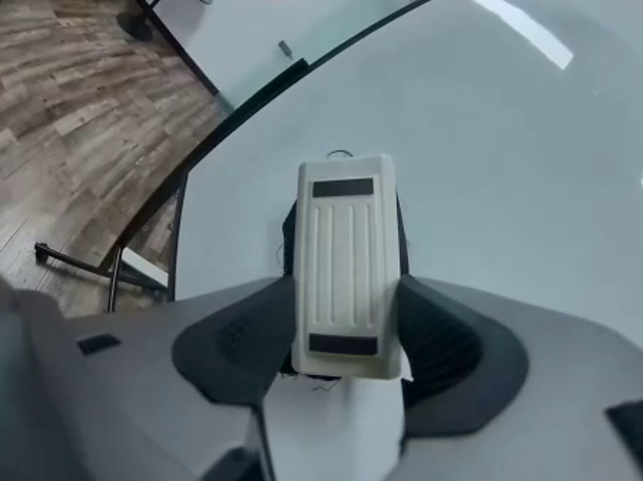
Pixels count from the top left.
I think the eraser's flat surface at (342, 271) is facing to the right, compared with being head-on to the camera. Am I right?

No

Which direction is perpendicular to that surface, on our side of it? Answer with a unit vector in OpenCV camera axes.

(-0.30, -0.15, -0.94)

